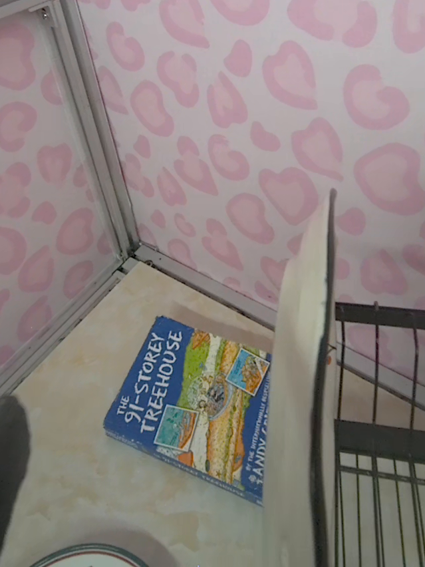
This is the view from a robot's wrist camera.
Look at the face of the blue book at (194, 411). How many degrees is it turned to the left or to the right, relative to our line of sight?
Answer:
11° to the left
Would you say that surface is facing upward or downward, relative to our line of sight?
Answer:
Upward
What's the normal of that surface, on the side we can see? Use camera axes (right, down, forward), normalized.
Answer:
x=-0.15, y=-0.57, z=-0.80
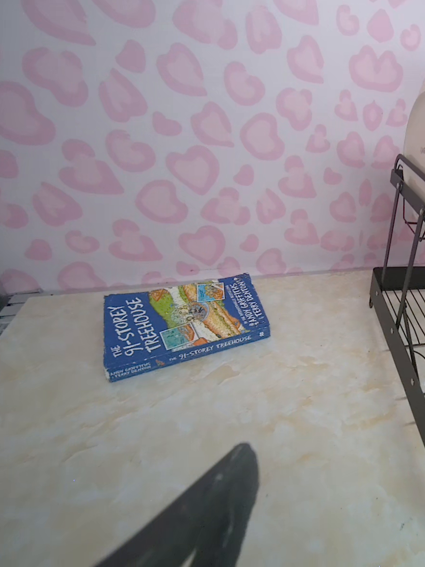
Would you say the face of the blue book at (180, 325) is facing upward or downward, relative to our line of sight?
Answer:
Upward
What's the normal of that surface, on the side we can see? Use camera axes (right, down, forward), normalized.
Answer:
x=-0.11, y=-0.79, z=-0.61
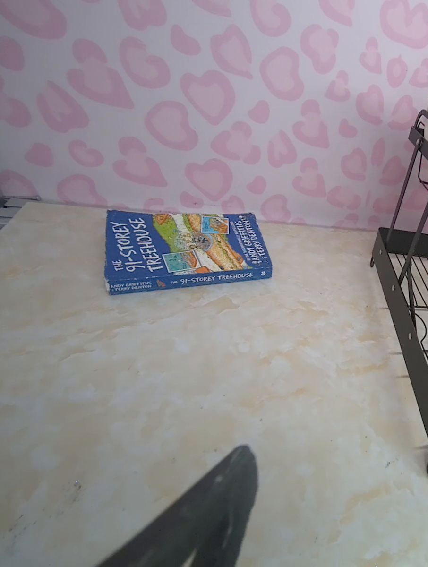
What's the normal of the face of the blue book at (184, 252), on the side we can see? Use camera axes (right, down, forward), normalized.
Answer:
x=-0.02, y=-0.71, z=-0.70
